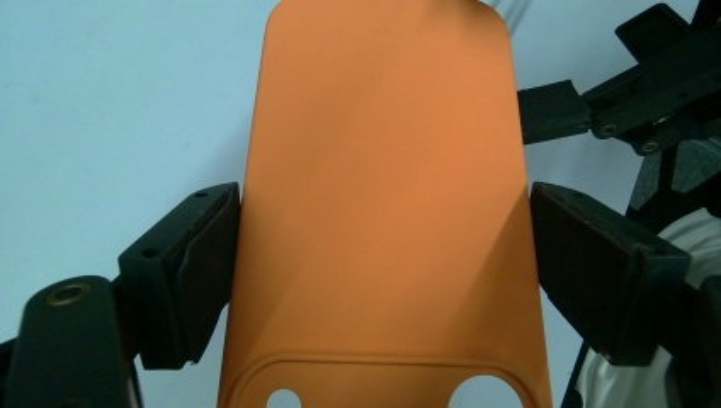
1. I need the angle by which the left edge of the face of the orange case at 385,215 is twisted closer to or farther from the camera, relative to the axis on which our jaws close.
3° closer
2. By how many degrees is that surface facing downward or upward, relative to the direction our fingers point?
31° up
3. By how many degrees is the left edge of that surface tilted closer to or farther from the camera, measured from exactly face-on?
6° closer
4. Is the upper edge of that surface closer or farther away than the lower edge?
farther away
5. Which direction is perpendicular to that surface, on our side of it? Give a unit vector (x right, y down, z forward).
(0.04, -0.24, -0.97)
